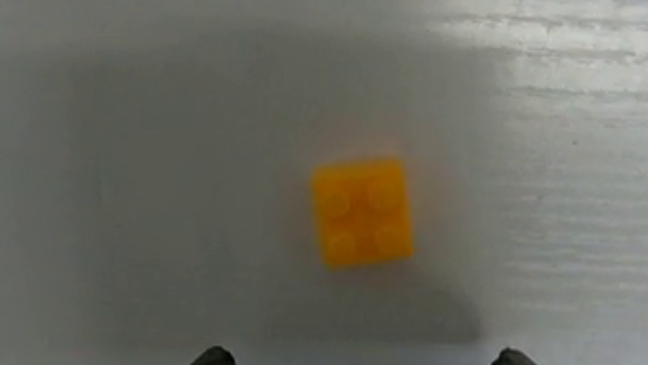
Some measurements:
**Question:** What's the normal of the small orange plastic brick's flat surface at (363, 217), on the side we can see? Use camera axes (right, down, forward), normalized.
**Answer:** [-0.04, 0.18, -0.98]

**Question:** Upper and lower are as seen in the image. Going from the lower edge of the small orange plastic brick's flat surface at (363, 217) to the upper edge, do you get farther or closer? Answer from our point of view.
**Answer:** closer

